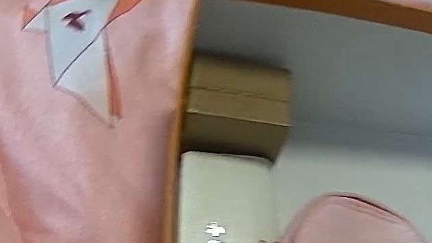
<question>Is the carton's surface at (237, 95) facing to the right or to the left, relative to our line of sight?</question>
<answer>Right</answer>
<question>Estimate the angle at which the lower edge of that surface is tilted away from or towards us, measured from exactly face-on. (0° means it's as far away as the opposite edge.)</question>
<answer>38 deg towards</answer>
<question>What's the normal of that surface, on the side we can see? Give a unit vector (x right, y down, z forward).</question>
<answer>(0.15, -0.56, -0.81)</answer>
